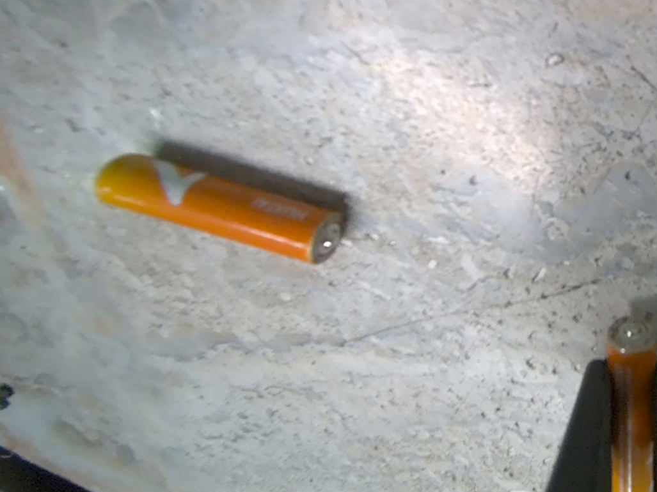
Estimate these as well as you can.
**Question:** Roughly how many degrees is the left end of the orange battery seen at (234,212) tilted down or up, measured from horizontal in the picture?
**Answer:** Up by 16 deg.

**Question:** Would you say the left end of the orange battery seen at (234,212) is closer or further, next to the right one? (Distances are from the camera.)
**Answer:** Further.

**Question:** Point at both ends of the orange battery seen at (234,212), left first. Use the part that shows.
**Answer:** (99,172) and (337,242)

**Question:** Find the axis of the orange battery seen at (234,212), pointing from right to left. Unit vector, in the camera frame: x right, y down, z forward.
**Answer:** (-0.83, -0.33, 0.45)

